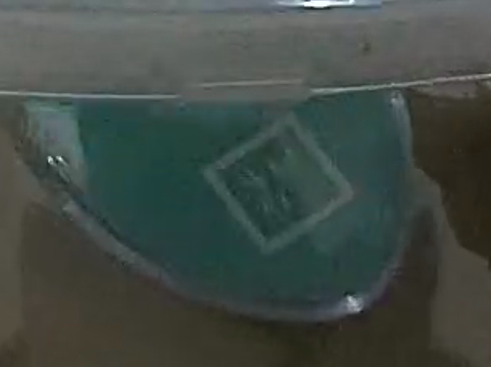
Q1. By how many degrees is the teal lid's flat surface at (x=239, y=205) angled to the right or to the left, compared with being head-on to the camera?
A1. 5 degrees right.

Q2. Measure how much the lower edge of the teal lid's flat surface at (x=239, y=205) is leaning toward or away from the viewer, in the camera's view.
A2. 1 degree away.

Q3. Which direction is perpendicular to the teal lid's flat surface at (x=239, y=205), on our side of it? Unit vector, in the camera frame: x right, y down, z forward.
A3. [0.09, 0.00, -1.00]

